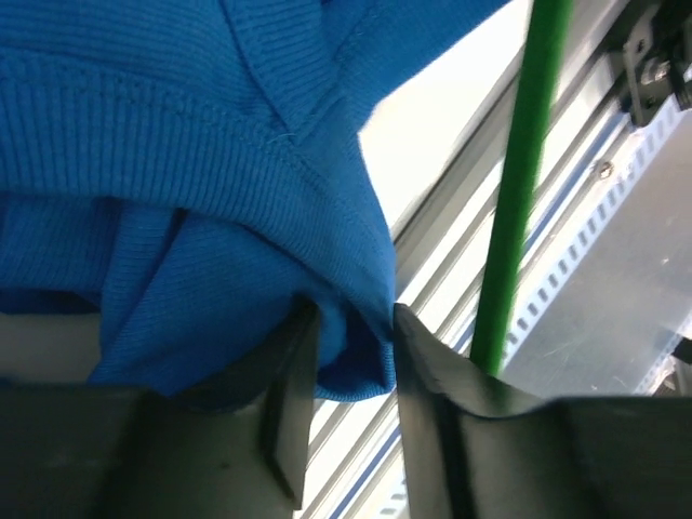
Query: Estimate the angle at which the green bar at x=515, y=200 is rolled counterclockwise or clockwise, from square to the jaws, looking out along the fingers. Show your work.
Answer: Ends: upper x=551, y=0; lower x=482, y=372
Axis, lower to upper (right, down, forward): x=0.14, y=-0.98, z=-0.12
Fingers: x=0.02, y=-0.76, z=0.65
Result: 12° clockwise.
